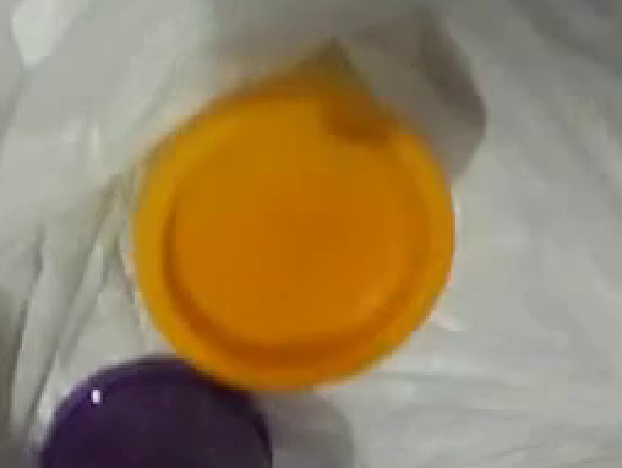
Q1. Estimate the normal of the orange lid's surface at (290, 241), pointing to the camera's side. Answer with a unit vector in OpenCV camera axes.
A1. (0.16, 0.42, -0.90)

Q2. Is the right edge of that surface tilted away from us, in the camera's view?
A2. Yes.

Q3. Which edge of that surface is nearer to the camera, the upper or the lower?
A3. The upper edge.

